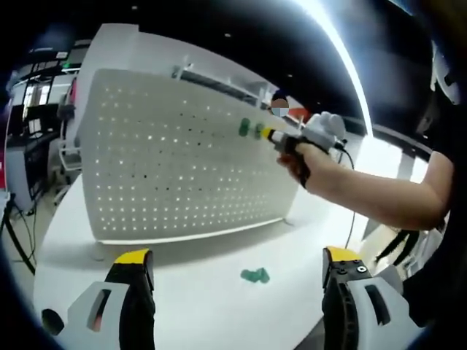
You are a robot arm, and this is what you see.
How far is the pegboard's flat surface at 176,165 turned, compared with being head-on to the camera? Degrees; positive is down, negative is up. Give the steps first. Normal (right, down, forward): x=0.55, y=0.37, z=-0.75
Result: 19
